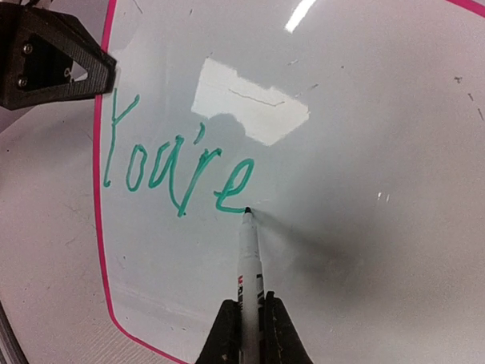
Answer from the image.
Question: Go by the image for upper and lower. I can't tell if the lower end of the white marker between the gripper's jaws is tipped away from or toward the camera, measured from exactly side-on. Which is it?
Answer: toward

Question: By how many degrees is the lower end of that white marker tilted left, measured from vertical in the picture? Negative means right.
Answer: -1

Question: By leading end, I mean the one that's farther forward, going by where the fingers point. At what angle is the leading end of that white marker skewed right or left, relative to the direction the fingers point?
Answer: 1 degree left

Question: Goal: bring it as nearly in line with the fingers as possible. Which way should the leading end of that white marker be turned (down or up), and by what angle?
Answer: turn it 6 degrees up

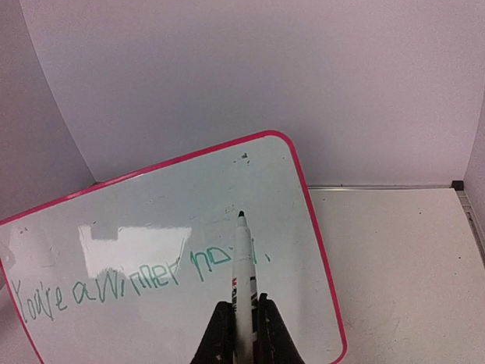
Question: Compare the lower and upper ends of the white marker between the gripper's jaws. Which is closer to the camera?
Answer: lower

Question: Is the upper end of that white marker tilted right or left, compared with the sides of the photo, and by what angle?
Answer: 1 degree left

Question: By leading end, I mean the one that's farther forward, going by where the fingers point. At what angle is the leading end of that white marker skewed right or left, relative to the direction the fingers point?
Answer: 0 degrees

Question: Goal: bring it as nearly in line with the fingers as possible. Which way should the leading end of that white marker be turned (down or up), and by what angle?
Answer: 0 degrees

